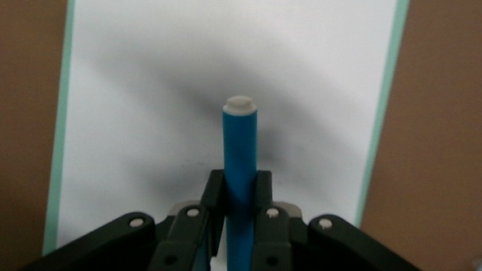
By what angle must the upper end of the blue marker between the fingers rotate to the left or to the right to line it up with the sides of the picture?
0°.

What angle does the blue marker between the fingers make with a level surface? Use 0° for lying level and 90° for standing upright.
3°.

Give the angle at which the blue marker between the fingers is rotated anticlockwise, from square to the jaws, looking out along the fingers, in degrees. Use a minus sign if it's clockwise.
-1

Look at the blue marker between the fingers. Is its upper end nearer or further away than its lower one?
Nearer.

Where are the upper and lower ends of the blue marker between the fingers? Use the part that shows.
<240, 95> and <240, 270>

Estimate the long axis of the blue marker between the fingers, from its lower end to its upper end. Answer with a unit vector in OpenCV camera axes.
[-0.01, -0.94, -0.35]

